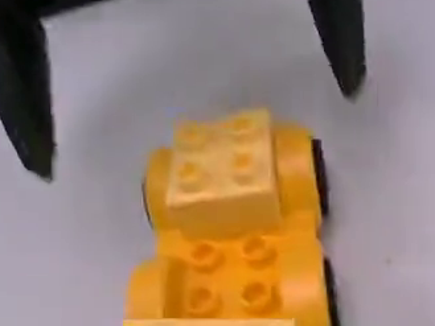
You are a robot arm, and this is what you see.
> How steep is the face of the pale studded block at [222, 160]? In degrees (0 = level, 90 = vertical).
1 degree
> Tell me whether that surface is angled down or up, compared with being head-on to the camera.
Up
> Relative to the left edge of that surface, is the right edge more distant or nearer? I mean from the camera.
Nearer
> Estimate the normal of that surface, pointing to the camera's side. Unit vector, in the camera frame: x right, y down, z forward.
[-0.25, -0.67, -0.70]
